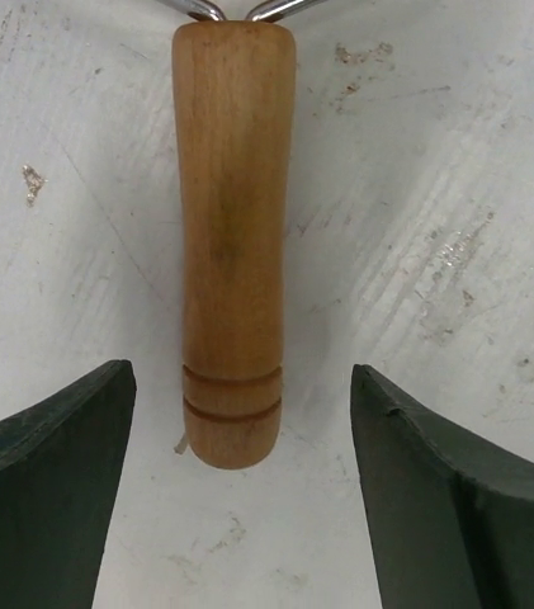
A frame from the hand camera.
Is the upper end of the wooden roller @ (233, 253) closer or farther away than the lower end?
closer

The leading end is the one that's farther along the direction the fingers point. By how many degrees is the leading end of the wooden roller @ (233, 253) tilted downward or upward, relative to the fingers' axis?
up by 60 degrees

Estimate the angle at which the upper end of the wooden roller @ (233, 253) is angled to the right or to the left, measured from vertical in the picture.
right by 1 degree

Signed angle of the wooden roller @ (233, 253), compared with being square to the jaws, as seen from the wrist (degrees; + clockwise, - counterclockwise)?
2

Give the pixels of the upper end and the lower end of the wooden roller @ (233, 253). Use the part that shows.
(236, 21) and (231, 468)

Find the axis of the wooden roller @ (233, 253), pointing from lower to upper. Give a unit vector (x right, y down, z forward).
(0.03, -0.94, -0.34)

